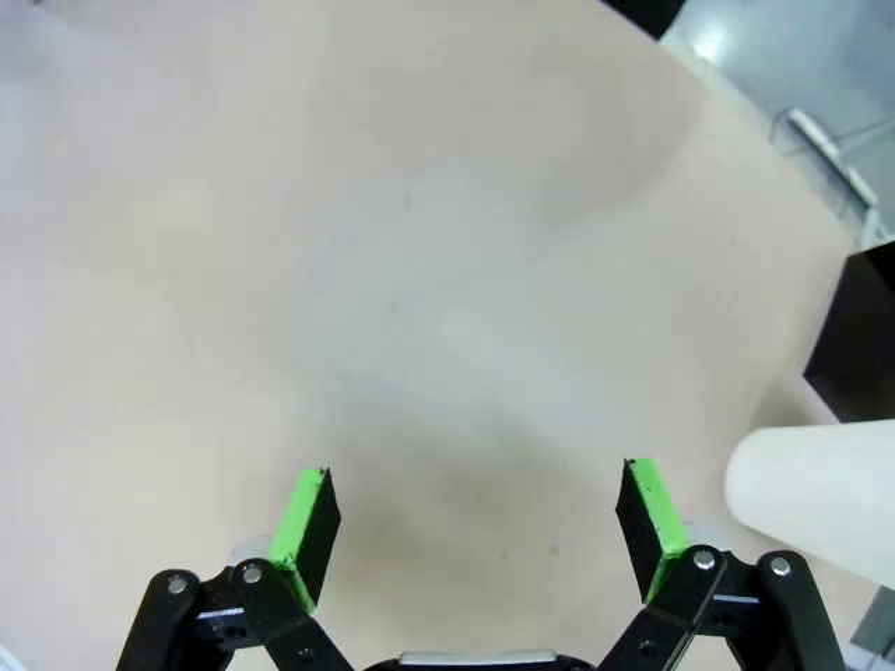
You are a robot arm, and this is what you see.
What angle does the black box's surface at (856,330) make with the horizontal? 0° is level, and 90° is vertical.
85 degrees.
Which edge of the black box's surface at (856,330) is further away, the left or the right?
The left edge.
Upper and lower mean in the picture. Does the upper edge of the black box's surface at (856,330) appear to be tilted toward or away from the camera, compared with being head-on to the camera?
Away from the camera.
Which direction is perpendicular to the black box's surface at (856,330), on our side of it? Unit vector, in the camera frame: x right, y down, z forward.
x=-0.77, y=-0.63, z=-0.10
